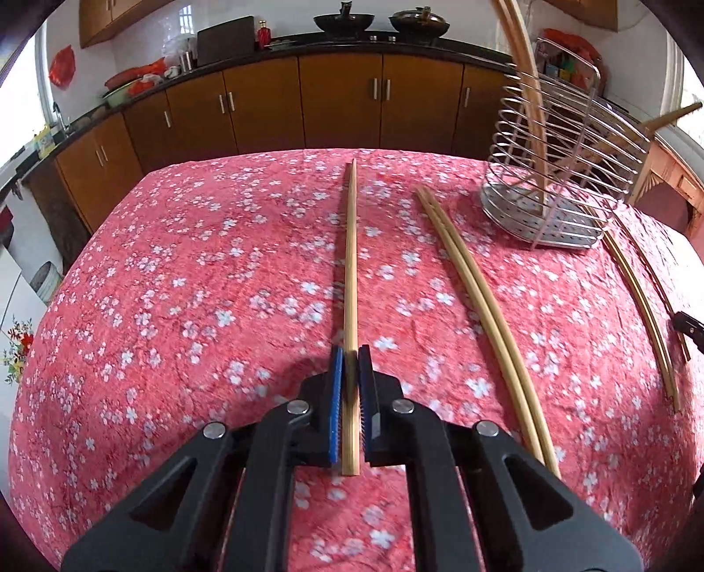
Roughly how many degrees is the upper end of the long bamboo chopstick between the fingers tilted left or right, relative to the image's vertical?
0 degrees.
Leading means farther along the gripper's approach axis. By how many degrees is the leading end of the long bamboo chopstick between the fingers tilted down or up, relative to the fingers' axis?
36 degrees up.
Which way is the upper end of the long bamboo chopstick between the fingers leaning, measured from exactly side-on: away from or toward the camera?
Away.
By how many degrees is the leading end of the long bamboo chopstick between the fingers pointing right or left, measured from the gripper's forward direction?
0 degrees.
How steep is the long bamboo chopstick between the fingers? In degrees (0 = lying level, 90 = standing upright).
1 degree.
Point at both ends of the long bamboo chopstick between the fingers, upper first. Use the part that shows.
351,159 and 350,475
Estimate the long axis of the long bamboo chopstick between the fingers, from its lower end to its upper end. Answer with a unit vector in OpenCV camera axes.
(0.00, -0.78, 0.63)
